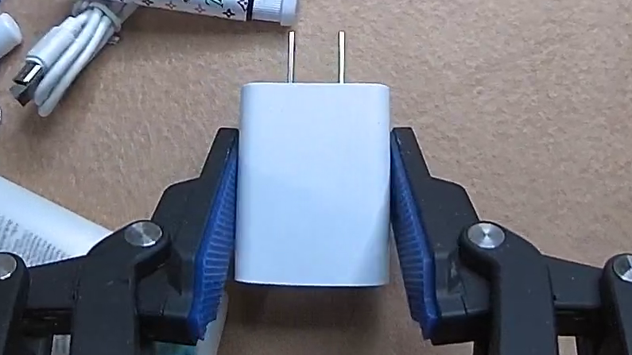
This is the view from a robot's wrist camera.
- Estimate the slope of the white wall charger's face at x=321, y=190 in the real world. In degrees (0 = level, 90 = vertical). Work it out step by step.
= Normal (right, down, forward): x=-0.02, y=-0.01, z=-1.00
Up: x=-0.06, y=-0.14, z=-0.99
Result: 8 degrees
